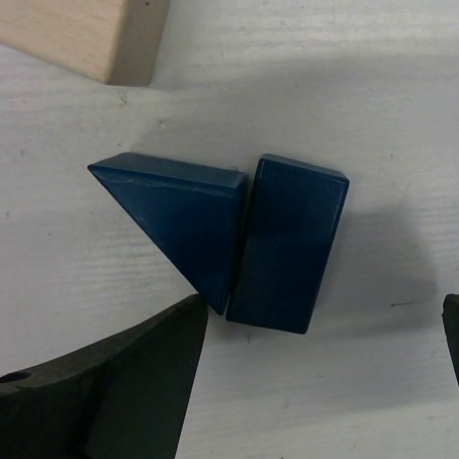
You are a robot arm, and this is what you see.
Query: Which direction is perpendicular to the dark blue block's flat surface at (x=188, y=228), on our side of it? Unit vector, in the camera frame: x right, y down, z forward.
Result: (-0.13, 0.34, -0.93)
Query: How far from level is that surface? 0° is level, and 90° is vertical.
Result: 2°
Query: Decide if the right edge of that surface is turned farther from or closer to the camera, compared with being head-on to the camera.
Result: closer to the camera
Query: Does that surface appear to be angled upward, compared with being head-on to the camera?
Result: no
